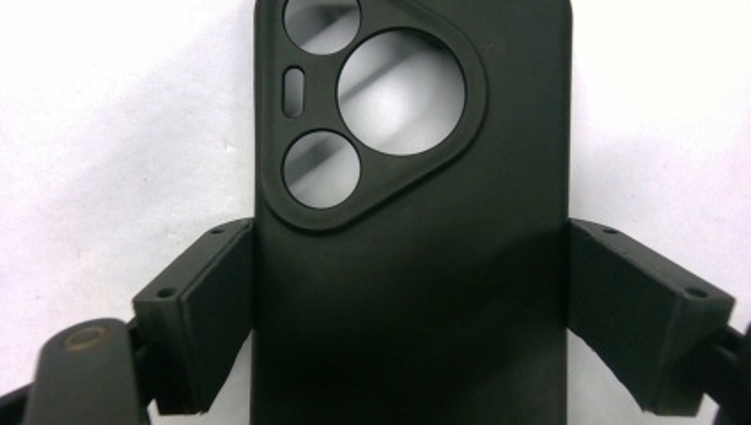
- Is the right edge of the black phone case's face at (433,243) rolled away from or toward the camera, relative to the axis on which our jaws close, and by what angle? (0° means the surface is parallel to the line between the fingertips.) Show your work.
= Normal (right, down, forward): [-0.02, 0.03, -1.00]
Line between the fingertips: [1.00, 0.01, 0.00]
Result: Toward by 1 deg.
